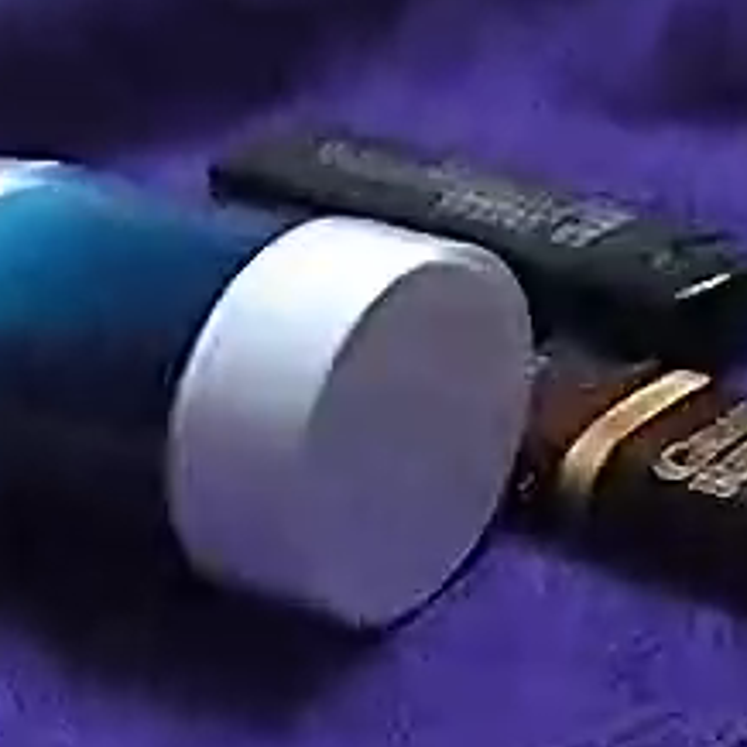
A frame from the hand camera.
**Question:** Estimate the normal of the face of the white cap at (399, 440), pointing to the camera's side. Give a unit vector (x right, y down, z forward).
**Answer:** (0.78, 0.20, -0.60)

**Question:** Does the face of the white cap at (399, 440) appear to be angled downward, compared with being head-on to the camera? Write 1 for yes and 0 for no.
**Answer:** 1

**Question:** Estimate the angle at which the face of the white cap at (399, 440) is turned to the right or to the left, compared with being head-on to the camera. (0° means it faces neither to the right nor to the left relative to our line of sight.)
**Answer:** right by 53°

